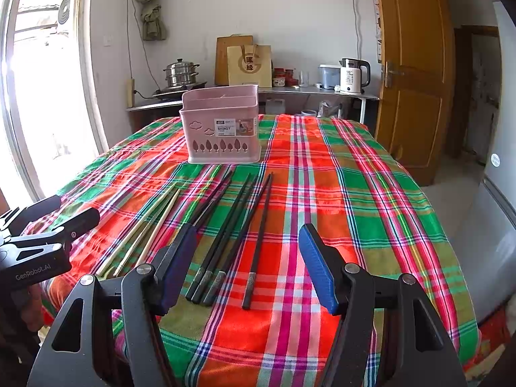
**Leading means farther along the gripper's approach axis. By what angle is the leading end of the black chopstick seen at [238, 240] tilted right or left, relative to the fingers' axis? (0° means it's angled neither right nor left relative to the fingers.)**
right by 19 degrees

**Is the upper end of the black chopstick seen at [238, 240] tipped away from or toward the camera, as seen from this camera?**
away from the camera

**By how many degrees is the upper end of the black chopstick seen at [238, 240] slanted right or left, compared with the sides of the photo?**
right by 26 degrees

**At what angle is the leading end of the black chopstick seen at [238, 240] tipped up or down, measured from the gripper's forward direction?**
up by 17 degrees

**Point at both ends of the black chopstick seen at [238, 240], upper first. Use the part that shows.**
[270, 173] and [206, 306]

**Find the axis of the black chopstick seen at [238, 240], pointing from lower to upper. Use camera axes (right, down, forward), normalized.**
[0.27, -0.57, 0.78]

